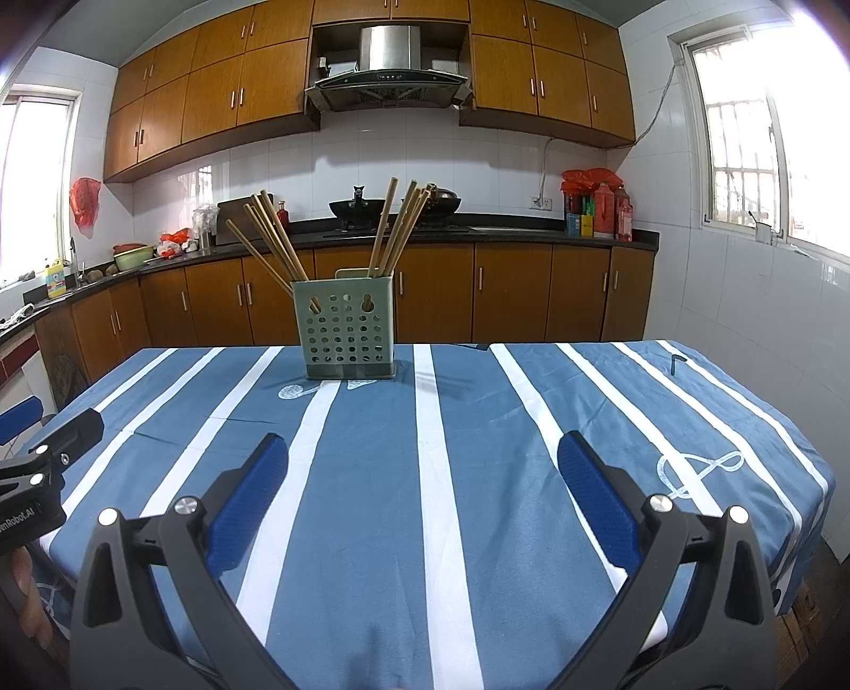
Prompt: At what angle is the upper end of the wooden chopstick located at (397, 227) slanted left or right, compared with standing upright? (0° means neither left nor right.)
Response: Right by 21 degrees

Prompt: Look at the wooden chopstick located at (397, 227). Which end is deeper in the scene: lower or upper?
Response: Lower

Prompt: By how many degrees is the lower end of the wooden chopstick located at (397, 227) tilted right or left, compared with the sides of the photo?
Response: Left by 21 degrees

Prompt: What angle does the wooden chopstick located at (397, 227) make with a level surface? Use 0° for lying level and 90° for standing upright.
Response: 61 degrees

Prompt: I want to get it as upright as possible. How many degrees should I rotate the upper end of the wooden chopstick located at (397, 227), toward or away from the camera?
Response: Turn it away from the camera by 21 degrees

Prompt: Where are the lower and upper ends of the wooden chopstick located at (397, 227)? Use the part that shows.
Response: (379, 275) and (415, 180)

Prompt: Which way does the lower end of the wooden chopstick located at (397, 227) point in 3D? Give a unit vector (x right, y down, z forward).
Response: (-0.36, 0.70, 0.62)

